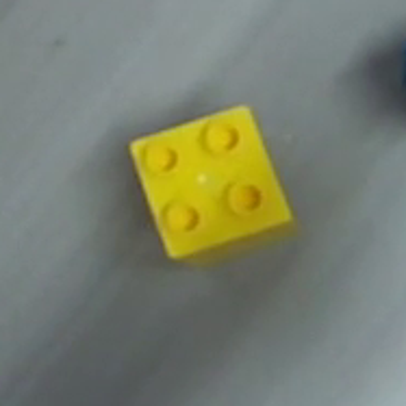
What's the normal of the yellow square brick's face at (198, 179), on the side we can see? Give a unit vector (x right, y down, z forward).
[-0.19, -0.10, -0.98]
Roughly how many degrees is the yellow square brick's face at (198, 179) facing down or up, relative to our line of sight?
up by 7 degrees
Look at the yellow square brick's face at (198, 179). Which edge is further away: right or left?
left
